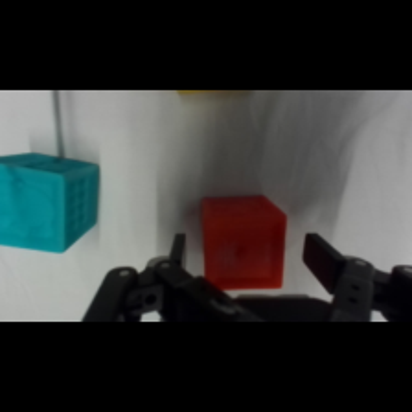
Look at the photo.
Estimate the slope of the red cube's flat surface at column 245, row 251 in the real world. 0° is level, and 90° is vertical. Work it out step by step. Normal (right, down, forward): x=0.02, y=0.24, z=-0.97
Up: x=0.01, y=0.27, z=-0.96
Result: 2°.
